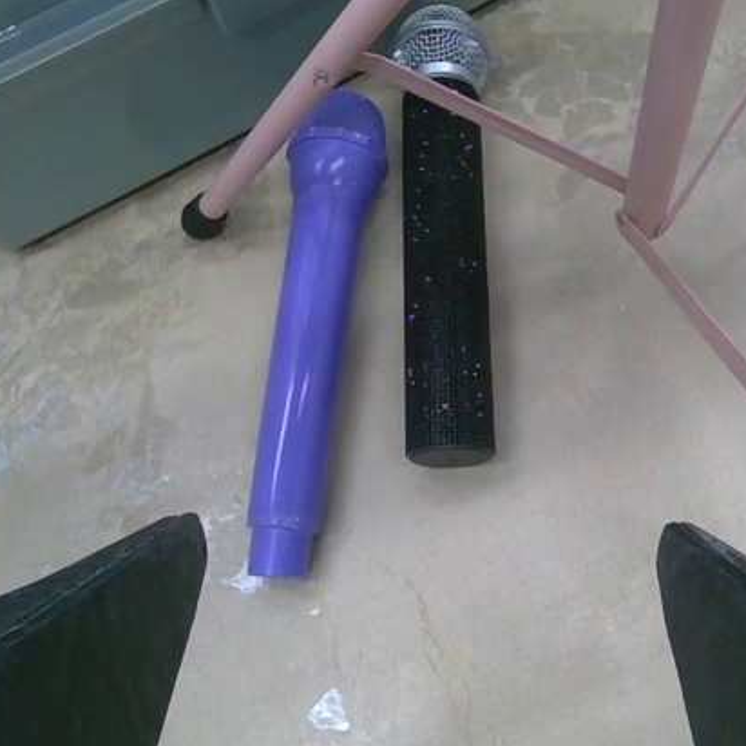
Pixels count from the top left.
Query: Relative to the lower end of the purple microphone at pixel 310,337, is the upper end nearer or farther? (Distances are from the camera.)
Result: farther
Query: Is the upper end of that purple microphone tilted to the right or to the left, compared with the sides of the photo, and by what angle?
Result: 7 degrees to the right
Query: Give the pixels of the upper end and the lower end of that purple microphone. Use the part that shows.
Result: 343,88 and 280,578
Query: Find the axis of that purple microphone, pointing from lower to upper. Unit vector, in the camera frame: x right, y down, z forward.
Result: (0.10, -0.95, 0.28)
